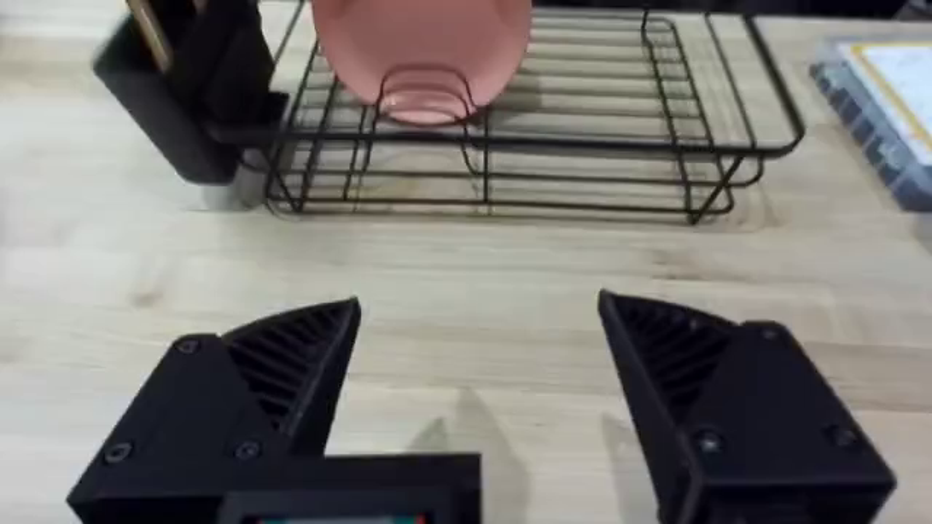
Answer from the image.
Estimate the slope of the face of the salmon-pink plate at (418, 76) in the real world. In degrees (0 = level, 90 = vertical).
57°

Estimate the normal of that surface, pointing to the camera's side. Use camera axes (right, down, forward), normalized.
[-0.01, 0.39, -0.92]

